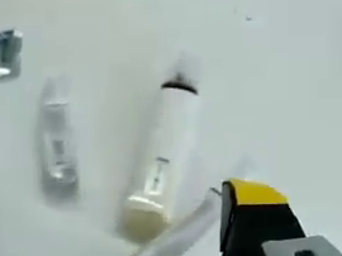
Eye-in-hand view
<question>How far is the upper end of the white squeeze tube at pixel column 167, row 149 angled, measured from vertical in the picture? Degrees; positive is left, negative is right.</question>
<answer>-15</answer>
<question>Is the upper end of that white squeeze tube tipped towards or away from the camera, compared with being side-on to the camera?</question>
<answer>away from the camera</answer>
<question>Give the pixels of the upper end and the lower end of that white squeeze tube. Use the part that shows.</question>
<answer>column 188, row 55 and column 138, row 240</answer>
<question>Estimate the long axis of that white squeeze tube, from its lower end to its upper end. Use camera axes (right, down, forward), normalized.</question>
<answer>(0.18, -0.78, 0.60)</answer>
